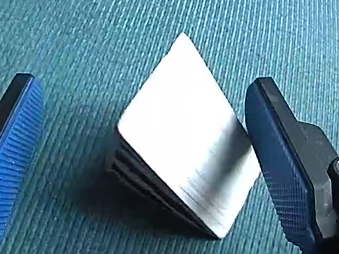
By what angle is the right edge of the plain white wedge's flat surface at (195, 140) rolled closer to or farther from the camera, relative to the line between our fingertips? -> 42° farther from the camera
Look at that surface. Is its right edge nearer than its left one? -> no
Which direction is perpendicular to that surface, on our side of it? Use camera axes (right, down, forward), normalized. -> (0.73, 0.10, -0.68)
